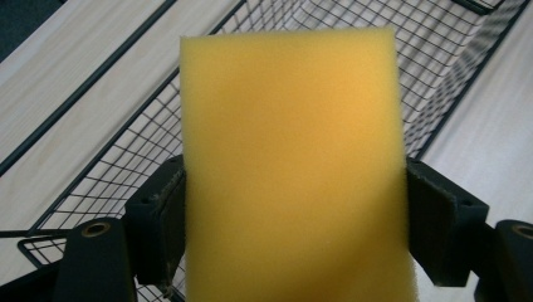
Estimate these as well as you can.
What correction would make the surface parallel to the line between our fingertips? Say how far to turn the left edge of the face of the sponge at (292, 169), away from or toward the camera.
0°
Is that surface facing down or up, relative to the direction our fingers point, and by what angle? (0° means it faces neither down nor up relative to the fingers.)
up by 20°
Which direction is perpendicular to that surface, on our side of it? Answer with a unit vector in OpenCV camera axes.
[0.01, -0.03, -1.00]
